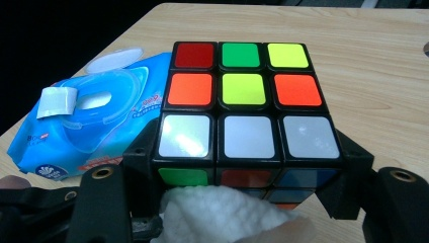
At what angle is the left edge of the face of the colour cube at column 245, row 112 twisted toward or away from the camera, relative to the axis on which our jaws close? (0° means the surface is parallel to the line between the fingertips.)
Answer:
1° away
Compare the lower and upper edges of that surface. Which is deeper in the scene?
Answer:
upper
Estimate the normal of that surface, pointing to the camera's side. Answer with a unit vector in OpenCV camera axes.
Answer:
[0.00, -0.51, -0.86]
